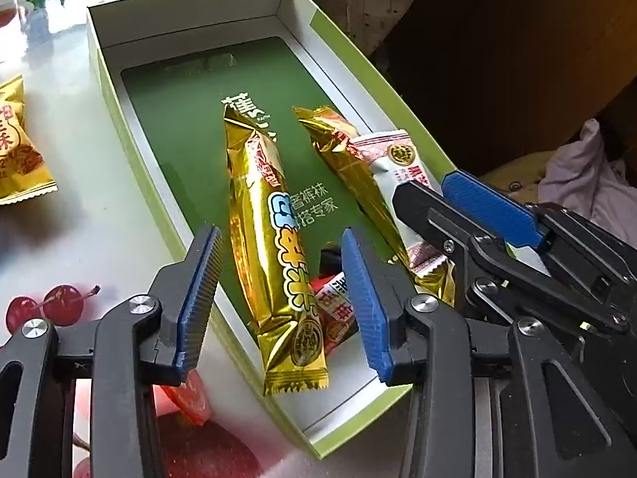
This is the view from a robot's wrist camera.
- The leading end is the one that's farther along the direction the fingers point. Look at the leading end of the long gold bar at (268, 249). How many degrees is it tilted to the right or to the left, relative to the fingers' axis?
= Left by 14 deg
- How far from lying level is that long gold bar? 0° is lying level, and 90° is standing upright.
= 8 deg
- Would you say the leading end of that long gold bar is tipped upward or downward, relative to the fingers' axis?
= Up
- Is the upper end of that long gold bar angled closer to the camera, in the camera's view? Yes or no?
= No
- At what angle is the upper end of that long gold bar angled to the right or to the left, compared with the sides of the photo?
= Left by 12 deg
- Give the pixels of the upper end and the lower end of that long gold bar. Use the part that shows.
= (239, 102) and (300, 394)
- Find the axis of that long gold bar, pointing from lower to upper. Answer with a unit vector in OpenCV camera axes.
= (-0.25, -0.89, 0.39)
